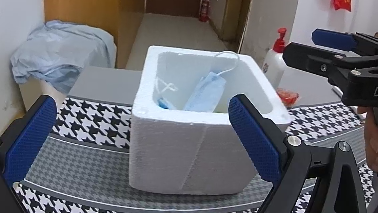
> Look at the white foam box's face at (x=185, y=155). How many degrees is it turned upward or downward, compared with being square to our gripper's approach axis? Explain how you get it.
Normal (right, down, forward): [0.07, 0.64, -0.77]
Fingers: [-0.21, -0.57, 0.79]
Result: downward by 5 degrees
